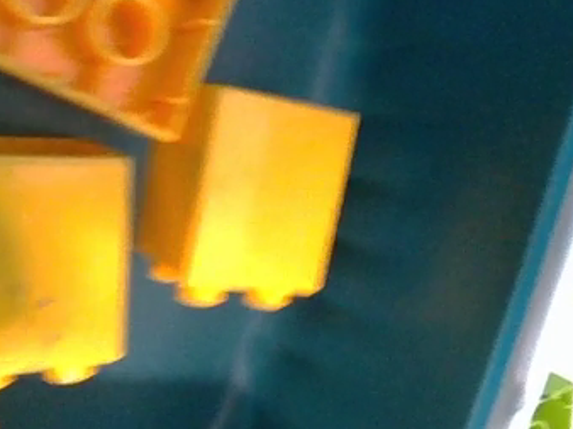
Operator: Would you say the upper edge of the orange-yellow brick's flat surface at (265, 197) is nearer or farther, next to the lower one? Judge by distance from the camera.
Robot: Nearer.
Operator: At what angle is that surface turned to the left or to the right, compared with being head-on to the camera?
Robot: 28° right.
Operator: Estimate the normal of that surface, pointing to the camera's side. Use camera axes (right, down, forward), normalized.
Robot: x=0.49, y=0.21, z=-0.84
